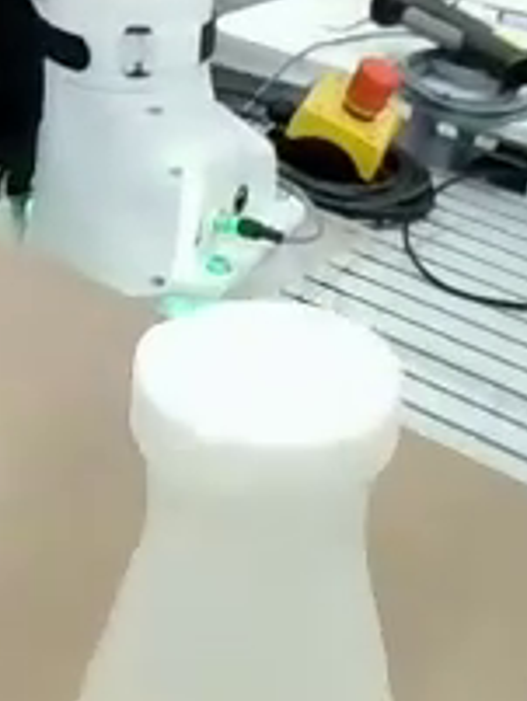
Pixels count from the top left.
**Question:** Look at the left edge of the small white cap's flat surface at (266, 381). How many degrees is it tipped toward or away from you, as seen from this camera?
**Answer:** 4° toward

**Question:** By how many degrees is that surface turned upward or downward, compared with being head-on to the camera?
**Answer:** 55° up

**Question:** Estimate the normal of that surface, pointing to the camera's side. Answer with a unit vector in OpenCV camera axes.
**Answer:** [0.04, -0.83, -0.55]

